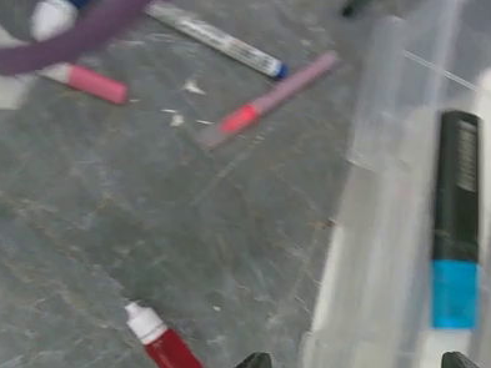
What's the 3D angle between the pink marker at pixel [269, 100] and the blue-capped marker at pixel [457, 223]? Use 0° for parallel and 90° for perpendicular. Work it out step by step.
Ends: right [338, 55]; left [201, 145]
Axis, left to right (right, down, forward): (0.76, -0.55, 0.34)
Other ends: upper [462, 111]; lower [452, 329]
Other axis, lower to upper: (0.07, -0.97, 0.21)
Result: 48°

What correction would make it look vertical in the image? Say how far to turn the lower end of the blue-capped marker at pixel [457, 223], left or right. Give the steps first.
Ends: lower [452, 329]; upper [462, 111]
Result: turn it 3° right

